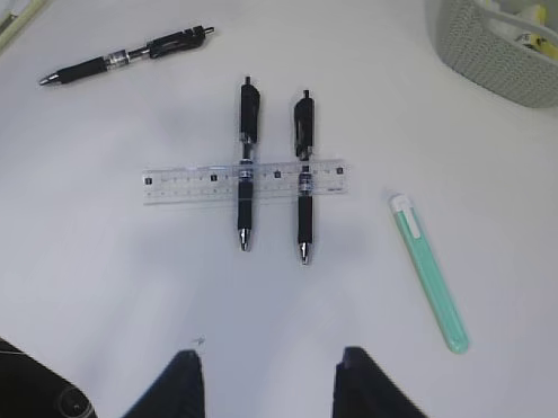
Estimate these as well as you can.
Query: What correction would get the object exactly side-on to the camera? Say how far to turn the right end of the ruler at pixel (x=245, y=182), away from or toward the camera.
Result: turn it toward the camera by 1°
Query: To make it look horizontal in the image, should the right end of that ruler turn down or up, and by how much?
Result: turn it down by 3°
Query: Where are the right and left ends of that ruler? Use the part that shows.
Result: (x=346, y=176) and (x=143, y=187)
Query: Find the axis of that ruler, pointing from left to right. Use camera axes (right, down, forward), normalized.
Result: (1.00, -0.06, 0.07)
